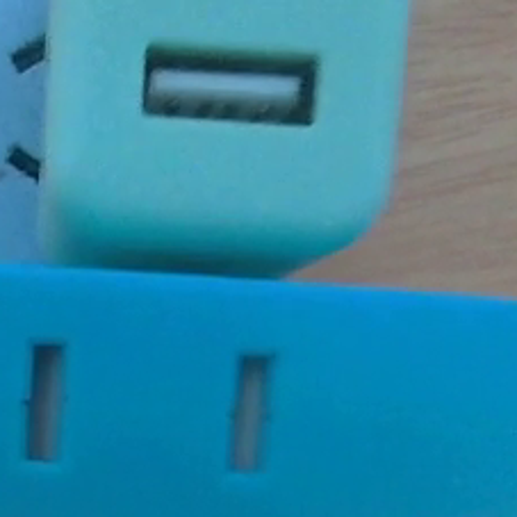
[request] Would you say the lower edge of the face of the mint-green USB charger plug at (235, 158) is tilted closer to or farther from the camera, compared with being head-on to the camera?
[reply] closer
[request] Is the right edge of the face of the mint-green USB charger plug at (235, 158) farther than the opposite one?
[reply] yes
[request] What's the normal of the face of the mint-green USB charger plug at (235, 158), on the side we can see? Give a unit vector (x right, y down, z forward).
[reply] [0.27, -0.11, -0.96]
